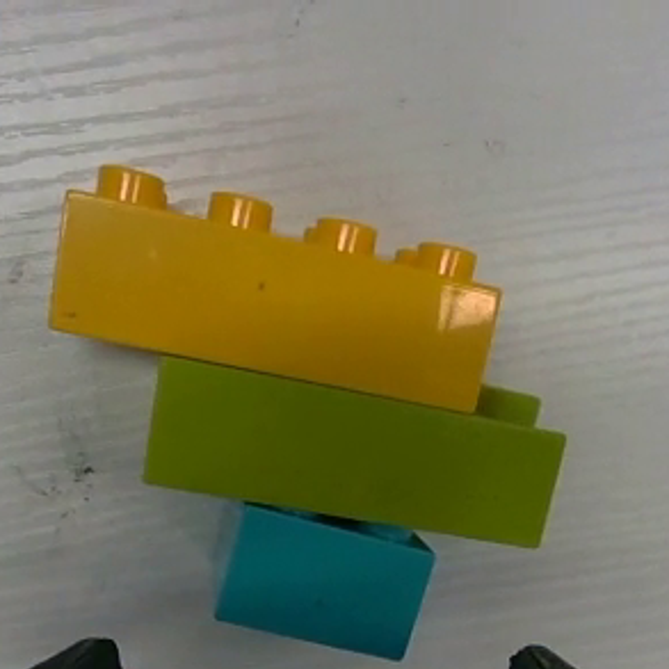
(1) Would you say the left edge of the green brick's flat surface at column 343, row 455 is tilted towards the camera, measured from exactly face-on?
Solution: Yes.
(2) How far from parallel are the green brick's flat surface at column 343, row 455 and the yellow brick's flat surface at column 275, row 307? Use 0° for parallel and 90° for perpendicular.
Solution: 2°.
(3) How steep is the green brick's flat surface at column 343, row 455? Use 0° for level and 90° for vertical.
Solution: 2°.
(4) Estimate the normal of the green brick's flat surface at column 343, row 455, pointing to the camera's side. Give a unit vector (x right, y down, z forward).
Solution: (0.17, 0.05, -0.98)
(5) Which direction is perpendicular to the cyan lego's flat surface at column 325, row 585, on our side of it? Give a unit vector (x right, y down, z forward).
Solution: (0.11, 0.08, -0.99)
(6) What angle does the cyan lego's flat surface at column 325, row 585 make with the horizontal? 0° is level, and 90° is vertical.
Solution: 4°.
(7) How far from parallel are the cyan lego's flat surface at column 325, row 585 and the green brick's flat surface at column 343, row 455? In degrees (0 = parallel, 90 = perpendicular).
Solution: 3°.
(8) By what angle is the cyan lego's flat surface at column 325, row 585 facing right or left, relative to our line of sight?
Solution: 6° right.
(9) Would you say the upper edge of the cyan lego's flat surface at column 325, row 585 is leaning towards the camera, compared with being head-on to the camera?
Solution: Yes.
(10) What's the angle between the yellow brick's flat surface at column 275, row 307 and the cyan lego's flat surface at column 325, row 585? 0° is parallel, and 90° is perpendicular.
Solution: 6°.
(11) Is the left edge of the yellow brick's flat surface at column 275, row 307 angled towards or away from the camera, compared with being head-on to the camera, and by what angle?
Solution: 8° towards the camera.
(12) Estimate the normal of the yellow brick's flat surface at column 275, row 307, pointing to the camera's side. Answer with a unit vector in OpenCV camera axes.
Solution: (0.20, 0.03, -0.98)
